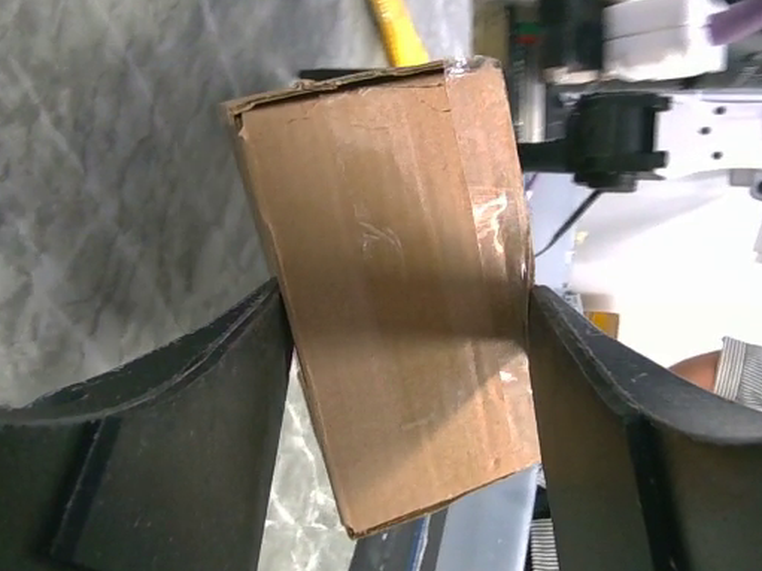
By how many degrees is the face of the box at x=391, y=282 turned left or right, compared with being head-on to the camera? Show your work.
Normal (right, down, forward): (0.11, 0.26, -0.96)
Result: Right by 7 deg.

